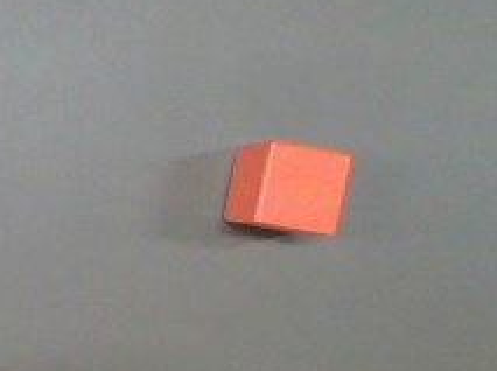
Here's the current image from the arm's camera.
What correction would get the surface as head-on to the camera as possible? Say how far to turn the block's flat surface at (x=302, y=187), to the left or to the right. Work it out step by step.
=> Normal (right, down, forward): x=0.40, y=-0.01, z=-0.92
Result: turn it 26° to the left
